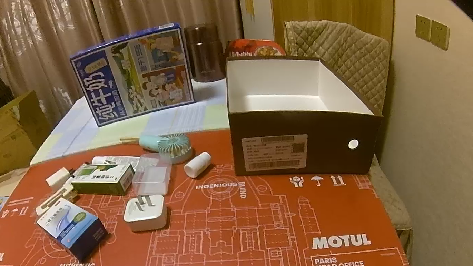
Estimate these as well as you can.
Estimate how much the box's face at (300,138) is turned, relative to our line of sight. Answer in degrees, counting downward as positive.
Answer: 32
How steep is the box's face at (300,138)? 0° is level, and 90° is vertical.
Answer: 90°
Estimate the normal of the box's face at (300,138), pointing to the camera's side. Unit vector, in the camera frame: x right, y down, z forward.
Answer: (0.04, 0.50, -0.86)
